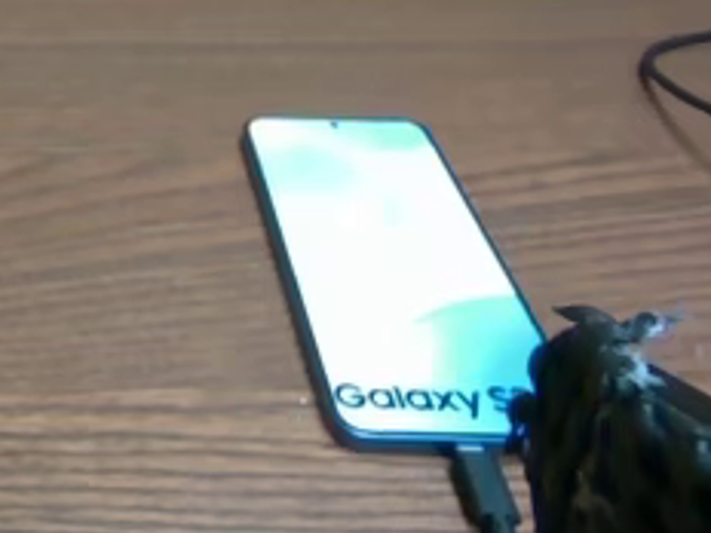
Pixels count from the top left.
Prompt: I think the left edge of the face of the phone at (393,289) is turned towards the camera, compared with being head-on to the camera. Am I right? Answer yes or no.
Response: Yes

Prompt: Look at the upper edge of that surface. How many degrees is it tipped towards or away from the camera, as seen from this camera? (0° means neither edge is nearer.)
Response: Away from the camera by 48 degrees

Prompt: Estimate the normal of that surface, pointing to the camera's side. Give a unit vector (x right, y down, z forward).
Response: [0.21, -0.73, -0.65]

